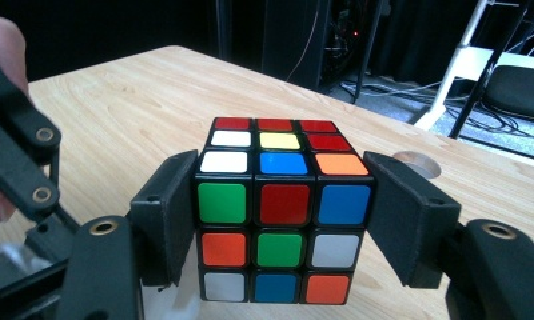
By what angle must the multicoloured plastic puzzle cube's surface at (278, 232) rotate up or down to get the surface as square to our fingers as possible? turn it up by 11 degrees
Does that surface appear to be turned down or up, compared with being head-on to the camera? down
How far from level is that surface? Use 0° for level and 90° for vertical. 81 degrees
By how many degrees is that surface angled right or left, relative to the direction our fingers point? 0 degrees
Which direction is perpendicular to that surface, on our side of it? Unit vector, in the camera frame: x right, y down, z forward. (0.06, 0.48, -0.88)
